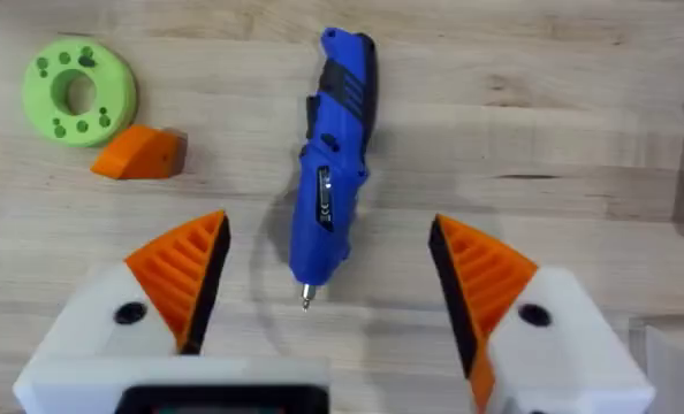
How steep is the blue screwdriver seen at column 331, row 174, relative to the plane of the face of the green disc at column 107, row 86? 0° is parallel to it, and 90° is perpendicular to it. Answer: 3°
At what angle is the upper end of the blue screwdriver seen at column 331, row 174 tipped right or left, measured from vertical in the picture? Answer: right by 10°
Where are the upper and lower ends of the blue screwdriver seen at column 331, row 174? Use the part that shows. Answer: column 357, row 31 and column 306, row 310
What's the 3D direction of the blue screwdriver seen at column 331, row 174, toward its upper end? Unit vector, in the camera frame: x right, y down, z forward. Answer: x=0.18, y=-0.98, z=-0.01
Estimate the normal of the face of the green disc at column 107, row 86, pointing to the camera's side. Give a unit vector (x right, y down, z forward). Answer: x=0.03, y=0.08, z=-1.00
